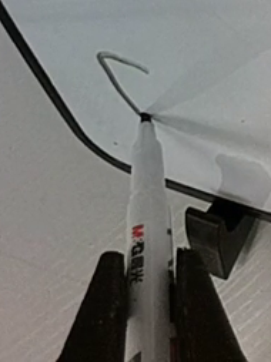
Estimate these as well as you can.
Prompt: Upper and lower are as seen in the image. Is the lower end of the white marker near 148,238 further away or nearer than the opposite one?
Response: nearer

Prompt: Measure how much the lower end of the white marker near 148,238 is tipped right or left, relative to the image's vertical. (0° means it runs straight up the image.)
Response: right by 1°

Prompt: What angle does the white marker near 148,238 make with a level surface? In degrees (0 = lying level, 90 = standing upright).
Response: 34°

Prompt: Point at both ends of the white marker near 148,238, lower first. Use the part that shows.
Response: 151,361 and 145,114

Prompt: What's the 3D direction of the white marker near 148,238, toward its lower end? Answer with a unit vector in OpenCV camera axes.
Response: (-0.01, 0.64, -0.77)

